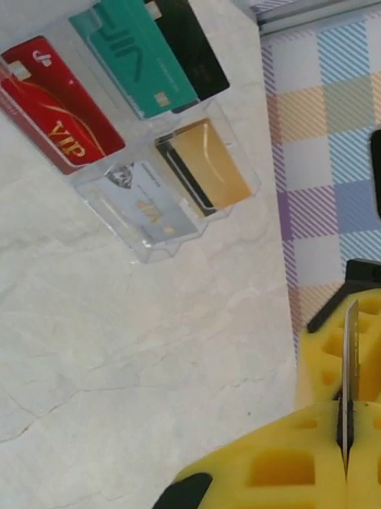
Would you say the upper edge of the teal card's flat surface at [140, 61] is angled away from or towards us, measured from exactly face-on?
towards
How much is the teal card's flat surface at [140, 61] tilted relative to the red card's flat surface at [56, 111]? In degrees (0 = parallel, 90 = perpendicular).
8°
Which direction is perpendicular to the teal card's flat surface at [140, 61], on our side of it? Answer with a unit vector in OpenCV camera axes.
(-0.06, 0.68, -0.73)
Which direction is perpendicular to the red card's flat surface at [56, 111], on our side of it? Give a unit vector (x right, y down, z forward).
(0.06, 0.62, -0.78)
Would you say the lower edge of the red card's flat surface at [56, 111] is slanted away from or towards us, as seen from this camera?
away
